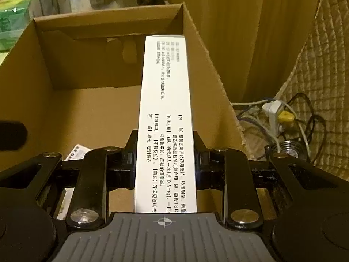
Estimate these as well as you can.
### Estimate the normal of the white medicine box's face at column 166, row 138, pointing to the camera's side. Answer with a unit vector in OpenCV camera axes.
x=0.06, y=-0.54, z=-0.84

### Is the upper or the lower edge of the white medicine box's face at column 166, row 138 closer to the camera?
the lower edge

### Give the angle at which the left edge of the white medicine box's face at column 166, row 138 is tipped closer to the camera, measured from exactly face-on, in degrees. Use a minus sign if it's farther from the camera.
3

